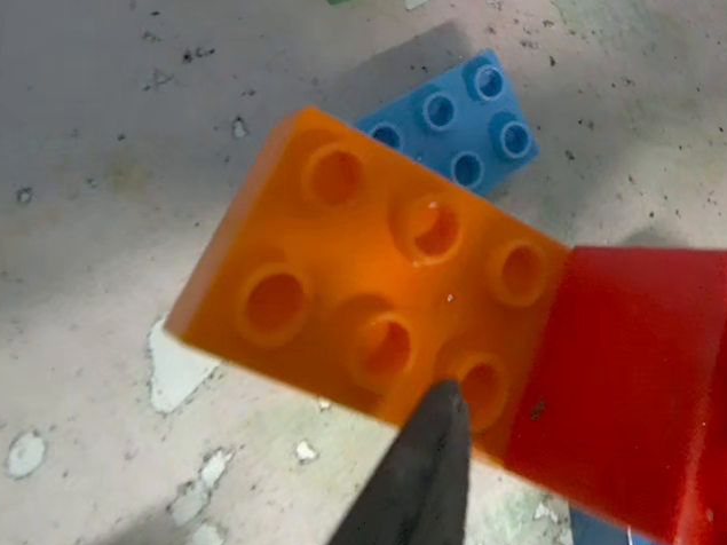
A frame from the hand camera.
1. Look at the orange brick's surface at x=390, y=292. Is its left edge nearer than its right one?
Yes
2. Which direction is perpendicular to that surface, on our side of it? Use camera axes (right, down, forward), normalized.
[0.21, 0.17, -0.96]
